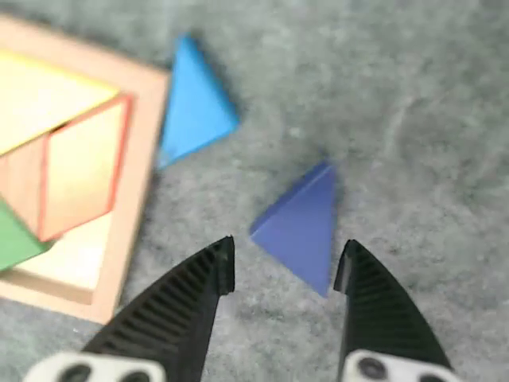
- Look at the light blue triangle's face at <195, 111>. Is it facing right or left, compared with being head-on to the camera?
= Left
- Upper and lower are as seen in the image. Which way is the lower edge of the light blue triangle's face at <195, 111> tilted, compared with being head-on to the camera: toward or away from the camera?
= Away
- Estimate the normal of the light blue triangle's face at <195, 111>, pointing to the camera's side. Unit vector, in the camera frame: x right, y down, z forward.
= (-0.07, 0.43, -0.90)
